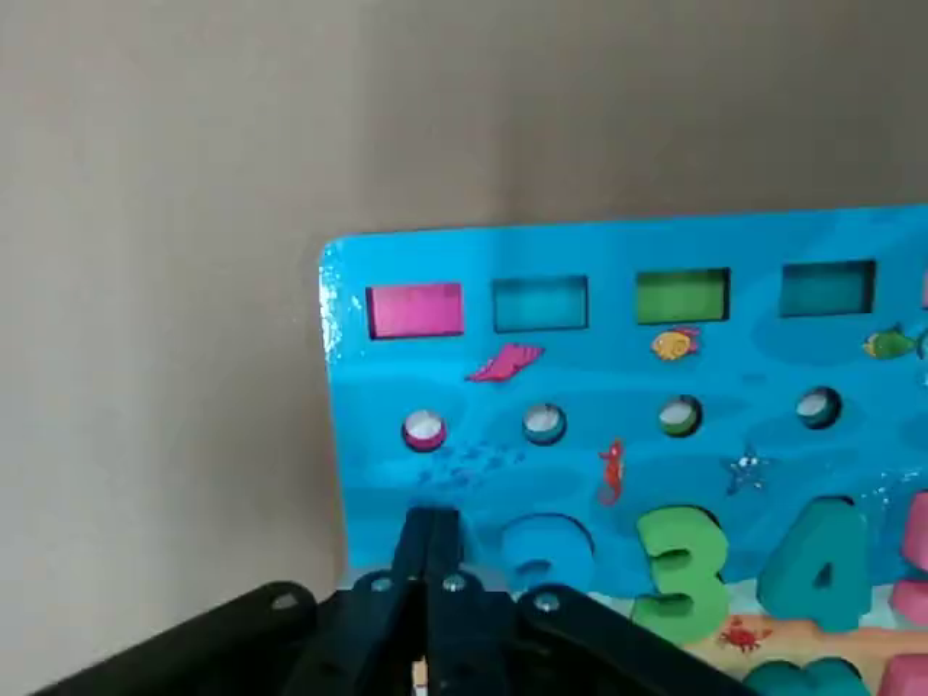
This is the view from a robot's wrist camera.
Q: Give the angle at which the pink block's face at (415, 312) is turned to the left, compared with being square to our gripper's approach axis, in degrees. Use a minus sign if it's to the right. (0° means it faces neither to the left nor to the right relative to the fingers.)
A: 2
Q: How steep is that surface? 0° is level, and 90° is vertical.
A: 3°.
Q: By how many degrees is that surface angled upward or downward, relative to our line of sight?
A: 6° down.
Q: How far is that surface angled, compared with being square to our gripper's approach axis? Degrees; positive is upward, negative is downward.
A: -3
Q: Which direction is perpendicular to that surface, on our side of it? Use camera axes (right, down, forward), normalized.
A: (-0.05, 0.17, -0.98)
